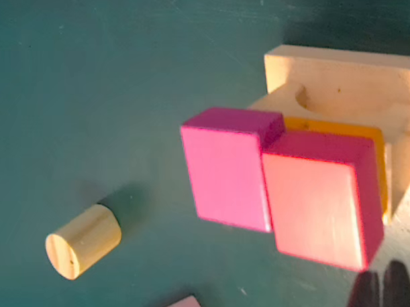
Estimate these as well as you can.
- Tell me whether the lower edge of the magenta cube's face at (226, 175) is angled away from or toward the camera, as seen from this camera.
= away from the camera
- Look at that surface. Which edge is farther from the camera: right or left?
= the left edge
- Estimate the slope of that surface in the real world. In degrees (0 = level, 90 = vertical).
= 2°
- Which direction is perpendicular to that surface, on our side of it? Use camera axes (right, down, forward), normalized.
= [-0.68, 0.39, -0.62]
